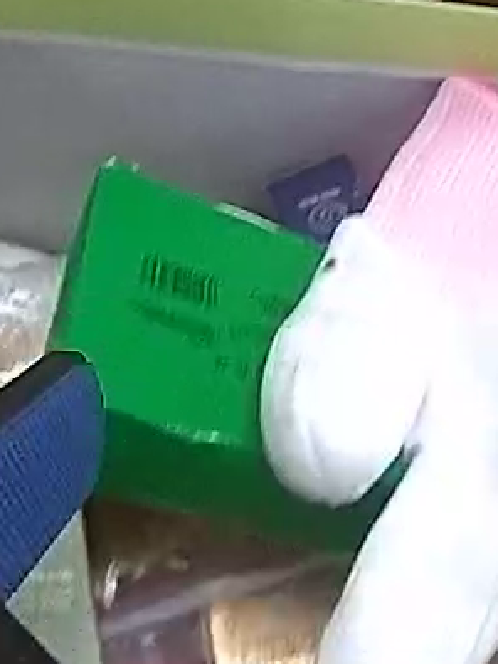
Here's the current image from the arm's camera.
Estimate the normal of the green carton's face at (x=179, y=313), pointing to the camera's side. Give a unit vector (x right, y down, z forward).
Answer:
x=0.38, y=-0.65, z=-0.66
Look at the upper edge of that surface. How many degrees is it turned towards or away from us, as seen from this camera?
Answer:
Away by 44°
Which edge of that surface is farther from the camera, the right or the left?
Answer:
Right
